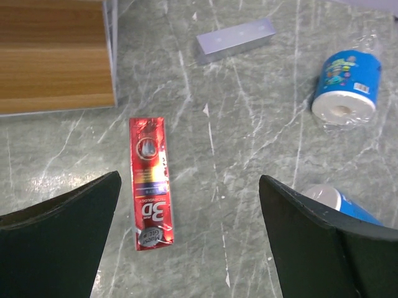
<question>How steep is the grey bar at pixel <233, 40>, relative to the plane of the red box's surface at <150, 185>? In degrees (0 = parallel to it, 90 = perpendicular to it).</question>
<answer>1°</answer>
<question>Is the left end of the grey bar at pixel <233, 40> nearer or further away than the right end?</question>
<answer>nearer</answer>
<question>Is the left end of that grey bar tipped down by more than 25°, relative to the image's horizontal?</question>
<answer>no</answer>
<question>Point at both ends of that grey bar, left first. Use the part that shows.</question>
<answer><195, 52> and <275, 28></answer>
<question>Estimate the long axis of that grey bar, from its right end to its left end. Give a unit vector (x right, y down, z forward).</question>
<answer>[-0.85, 0.40, -0.35]</answer>
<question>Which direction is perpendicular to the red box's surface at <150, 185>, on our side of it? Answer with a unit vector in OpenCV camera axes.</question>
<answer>[0.32, -0.16, -0.93]</answer>
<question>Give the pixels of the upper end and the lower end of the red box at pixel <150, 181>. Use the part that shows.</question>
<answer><146, 117> and <154, 248></answer>
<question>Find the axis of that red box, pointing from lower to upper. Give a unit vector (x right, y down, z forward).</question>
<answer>[-0.09, -0.99, 0.14]</answer>
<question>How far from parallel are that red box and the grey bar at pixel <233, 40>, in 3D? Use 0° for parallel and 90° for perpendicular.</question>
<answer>68°</answer>
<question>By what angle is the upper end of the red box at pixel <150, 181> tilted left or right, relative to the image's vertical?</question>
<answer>4° left</answer>
